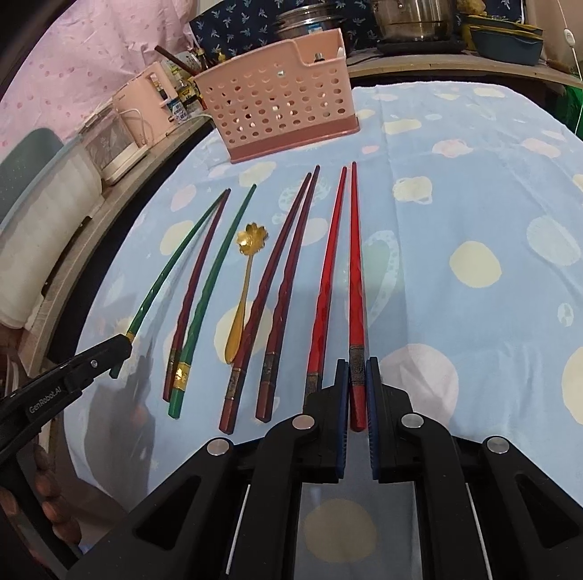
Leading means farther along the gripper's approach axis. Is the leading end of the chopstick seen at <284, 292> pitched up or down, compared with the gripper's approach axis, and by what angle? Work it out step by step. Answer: Ends: upper <318, 165>; lower <262, 422>
Axis, lower to upper (right, down, forward): [0.17, -0.83, 0.54]
Fingers: [0.23, -0.22, 0.95]
Result: up by 43°
